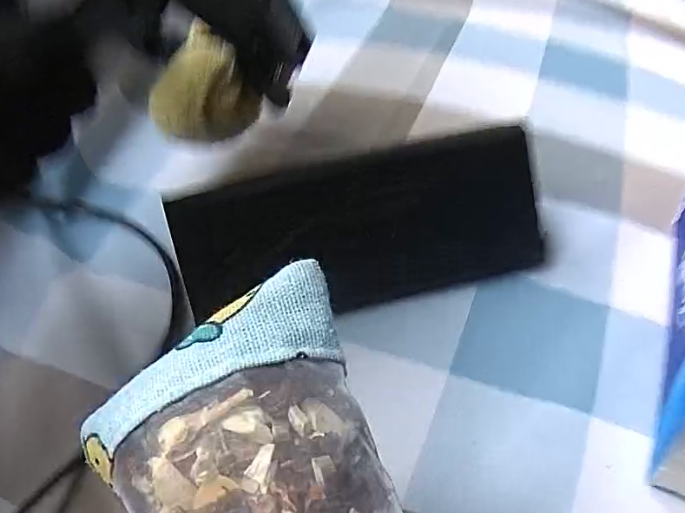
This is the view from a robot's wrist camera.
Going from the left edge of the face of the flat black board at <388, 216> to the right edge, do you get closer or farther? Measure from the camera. farther
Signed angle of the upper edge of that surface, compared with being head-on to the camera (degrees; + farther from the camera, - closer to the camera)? -5
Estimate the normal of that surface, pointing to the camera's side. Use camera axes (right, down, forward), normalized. [0.23, 0.14, -0.96]
